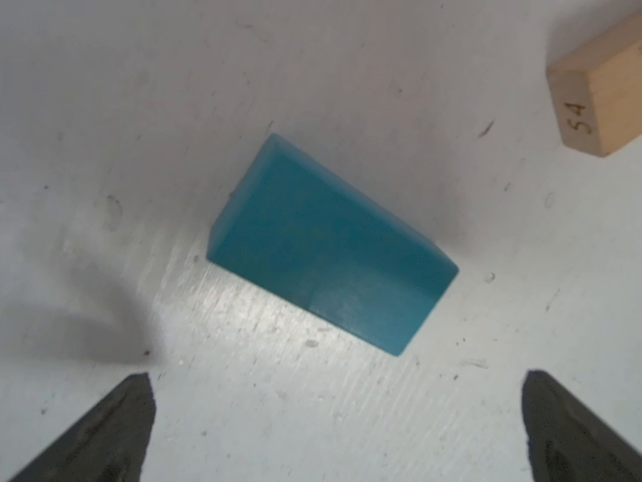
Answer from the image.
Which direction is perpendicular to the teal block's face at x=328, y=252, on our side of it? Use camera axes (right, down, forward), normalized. [0.26, 0.45, -0.85]
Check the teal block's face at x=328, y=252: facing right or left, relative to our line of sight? right
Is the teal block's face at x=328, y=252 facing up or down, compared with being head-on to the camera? down
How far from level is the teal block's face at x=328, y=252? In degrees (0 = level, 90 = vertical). 1 degree
